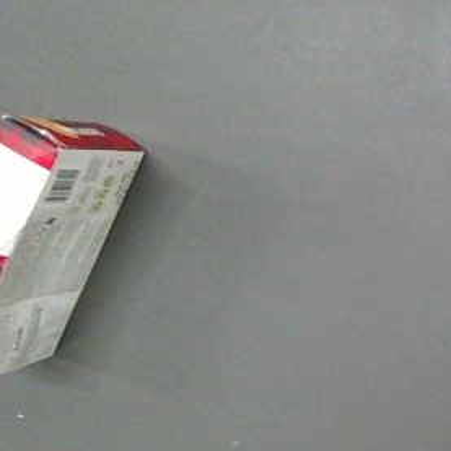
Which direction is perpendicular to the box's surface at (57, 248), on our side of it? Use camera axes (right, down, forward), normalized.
[0.79, 0.51, -0.34]

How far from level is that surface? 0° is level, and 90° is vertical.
90°.

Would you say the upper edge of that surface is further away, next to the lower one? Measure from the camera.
No.

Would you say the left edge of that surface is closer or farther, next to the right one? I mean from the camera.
Closer.

